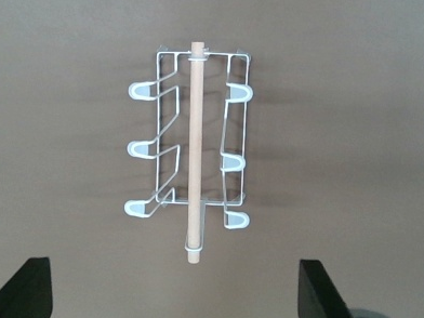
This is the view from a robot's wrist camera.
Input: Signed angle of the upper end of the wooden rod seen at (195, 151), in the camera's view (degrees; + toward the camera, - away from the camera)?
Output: 15
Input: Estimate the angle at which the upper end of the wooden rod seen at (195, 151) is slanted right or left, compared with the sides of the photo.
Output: 1° right
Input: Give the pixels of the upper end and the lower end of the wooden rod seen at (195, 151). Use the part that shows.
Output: (198, 42) and (193, 263)
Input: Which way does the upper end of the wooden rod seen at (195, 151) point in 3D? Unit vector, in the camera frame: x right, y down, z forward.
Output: (0.03, -0.96, -0.26)
